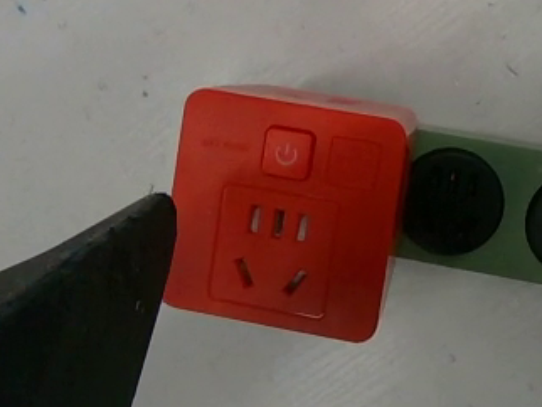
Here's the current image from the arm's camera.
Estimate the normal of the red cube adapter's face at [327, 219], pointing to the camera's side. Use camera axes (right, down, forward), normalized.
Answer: (-0.24, 0.21, -0.95)
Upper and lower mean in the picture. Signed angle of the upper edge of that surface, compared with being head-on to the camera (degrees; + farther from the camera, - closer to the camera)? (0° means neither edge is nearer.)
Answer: -14
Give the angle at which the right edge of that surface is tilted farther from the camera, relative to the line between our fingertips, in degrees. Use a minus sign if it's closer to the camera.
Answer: -4
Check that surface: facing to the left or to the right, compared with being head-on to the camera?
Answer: left
